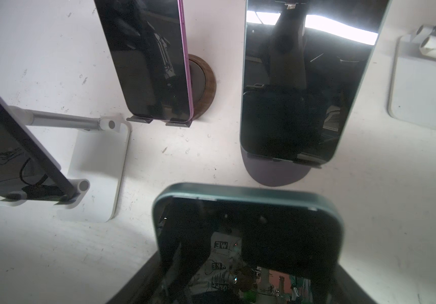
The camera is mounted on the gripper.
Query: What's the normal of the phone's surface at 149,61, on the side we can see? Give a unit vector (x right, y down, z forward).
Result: (-0.22, 0.57, -0.79)
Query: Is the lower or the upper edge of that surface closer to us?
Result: Upper
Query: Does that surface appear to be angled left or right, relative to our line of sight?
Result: Left
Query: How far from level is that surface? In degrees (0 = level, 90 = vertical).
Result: 48 degrees
